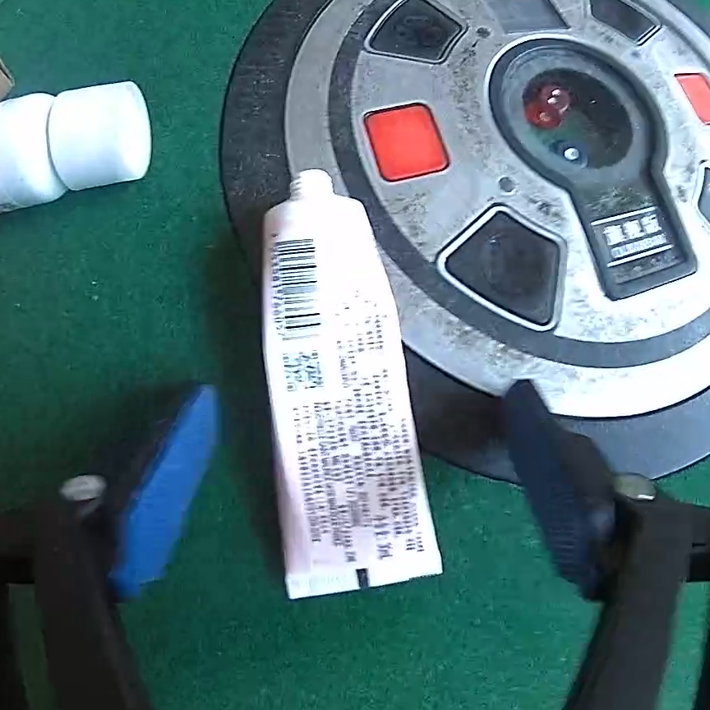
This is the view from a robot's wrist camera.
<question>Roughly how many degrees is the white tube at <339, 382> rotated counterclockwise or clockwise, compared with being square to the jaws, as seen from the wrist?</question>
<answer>counterclockwise by 9°</answer>
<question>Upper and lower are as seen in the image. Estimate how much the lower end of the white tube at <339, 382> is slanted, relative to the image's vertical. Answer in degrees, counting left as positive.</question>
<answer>-8</answer>
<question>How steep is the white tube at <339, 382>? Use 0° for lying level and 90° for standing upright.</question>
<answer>7°</answer>
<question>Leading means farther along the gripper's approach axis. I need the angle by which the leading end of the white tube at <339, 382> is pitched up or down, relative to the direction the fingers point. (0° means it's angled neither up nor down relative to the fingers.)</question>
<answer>up by 61°</answer>
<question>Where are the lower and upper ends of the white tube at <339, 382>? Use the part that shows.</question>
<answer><369, 591> and <313, 170></answer>
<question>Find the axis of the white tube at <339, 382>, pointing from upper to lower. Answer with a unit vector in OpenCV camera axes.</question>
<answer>x=0.13, y=0.99, z=-0.03</answer>
